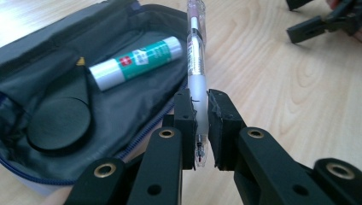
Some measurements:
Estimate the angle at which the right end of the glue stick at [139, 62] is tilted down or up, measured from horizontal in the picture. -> Up by 23 degrees
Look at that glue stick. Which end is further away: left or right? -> Right
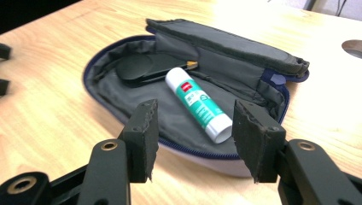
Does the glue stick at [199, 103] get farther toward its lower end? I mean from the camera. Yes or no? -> No
